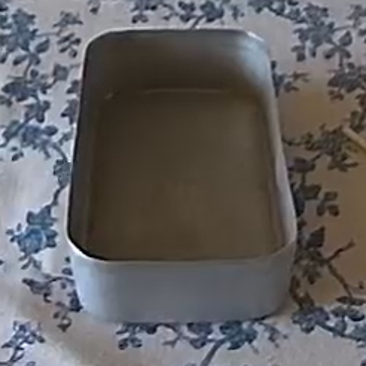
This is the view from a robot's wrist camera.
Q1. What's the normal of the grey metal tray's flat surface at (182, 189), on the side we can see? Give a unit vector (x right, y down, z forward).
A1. (-0.02, -0.70, -0.71)

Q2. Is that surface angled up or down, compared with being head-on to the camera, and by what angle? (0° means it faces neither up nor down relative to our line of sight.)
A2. up by 44°

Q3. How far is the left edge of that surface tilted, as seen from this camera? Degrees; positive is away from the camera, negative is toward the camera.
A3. 2

